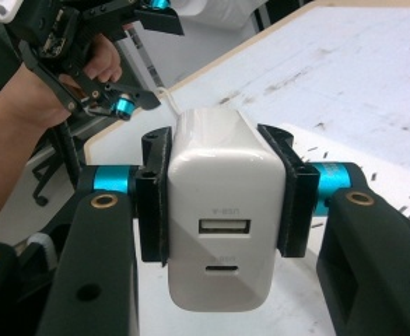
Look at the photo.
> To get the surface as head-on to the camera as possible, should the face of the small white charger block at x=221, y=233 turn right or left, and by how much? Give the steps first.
Normal (right, down, forward): (0.02, 0.34, -0.94)
Result: Turn it left by 4 degrees
